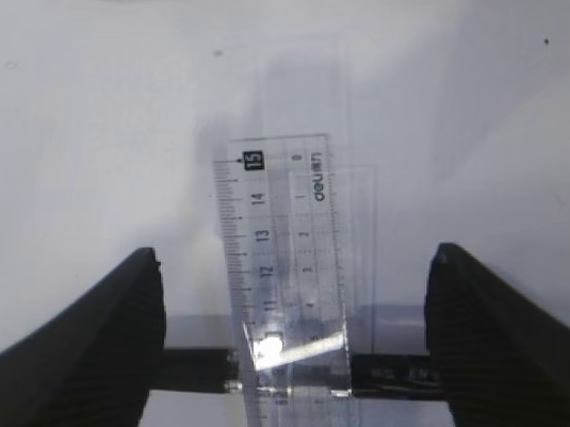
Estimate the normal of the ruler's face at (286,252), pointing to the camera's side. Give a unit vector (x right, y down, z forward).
(-0.07, 0.41, -0.91)
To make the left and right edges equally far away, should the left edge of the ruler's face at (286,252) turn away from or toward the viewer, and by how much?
turn it toward the viewer by 4 degrees
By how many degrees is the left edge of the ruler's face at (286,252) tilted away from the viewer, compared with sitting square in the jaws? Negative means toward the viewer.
5
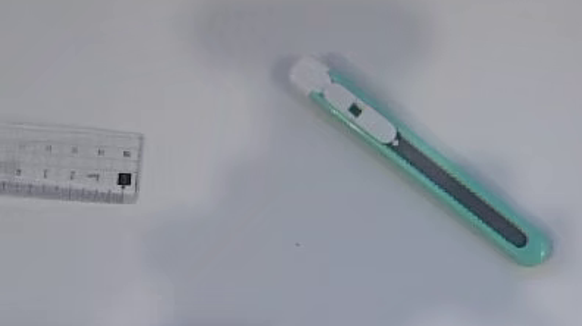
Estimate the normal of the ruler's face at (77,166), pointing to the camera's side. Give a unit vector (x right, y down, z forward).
(-0.20, -0.20, -0.96)
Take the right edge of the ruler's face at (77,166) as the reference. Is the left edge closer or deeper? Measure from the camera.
deeper
